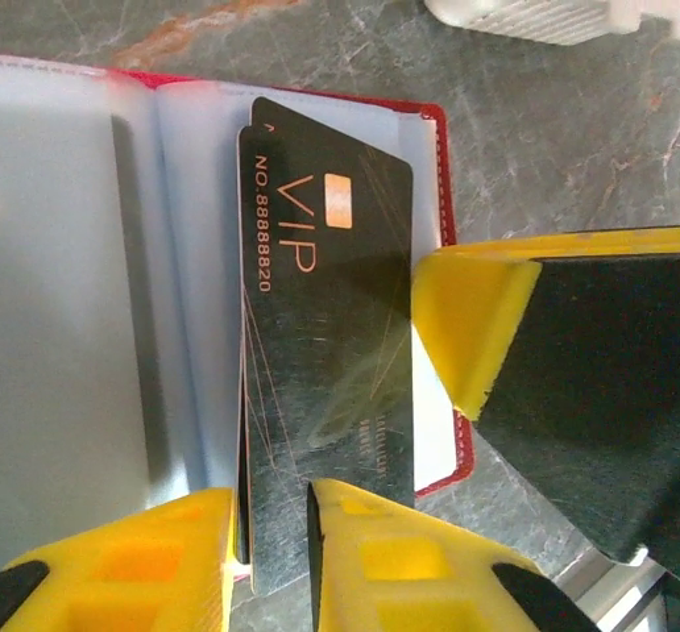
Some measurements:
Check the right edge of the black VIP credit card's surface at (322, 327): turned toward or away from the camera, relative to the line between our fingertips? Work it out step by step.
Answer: Normal (right, down, forward): x=0.70, y=0.02, z=-0.71
Line between the fingertips: x=0.99, y=-0.02, z=0.12
Result: away
